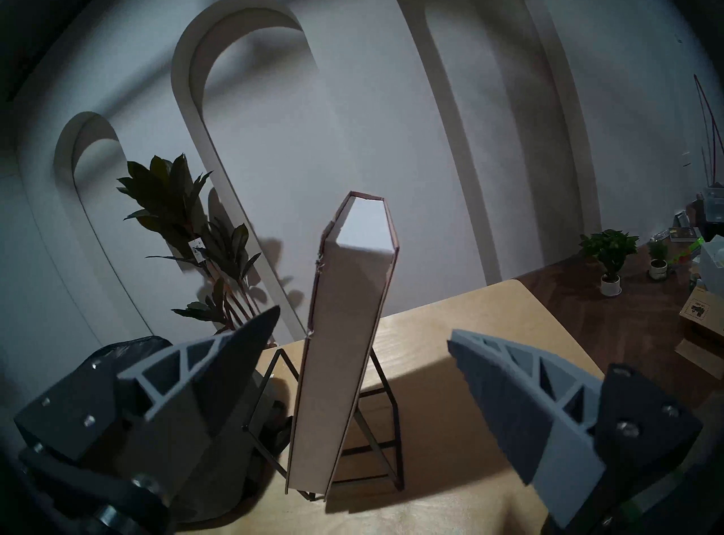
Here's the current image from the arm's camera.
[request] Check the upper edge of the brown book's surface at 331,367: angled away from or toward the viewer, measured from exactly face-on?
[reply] toward the viewer
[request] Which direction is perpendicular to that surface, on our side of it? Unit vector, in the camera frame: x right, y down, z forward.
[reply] (0.01, 0.41, -0.91)
